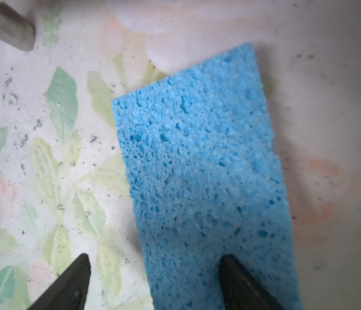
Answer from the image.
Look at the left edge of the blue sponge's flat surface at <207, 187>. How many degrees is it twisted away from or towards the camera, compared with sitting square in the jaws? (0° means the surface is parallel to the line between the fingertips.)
Away by 17 degrees

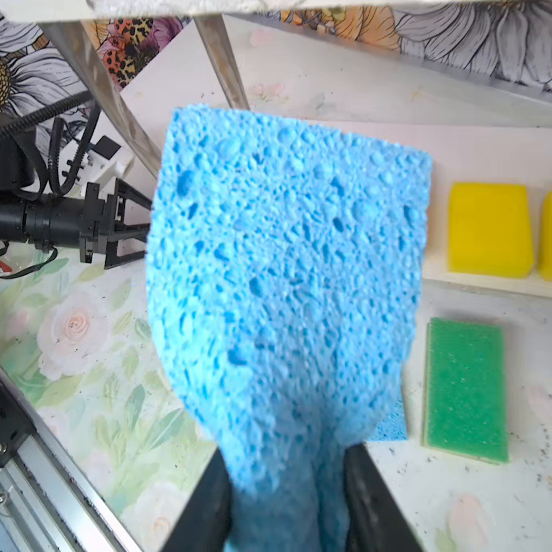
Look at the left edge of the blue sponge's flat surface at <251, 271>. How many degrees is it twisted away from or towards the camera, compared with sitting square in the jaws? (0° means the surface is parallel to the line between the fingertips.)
Towards by 7 degrees

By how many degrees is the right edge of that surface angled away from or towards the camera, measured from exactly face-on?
Away by 2 degrees

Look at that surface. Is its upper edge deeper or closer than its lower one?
Deeper

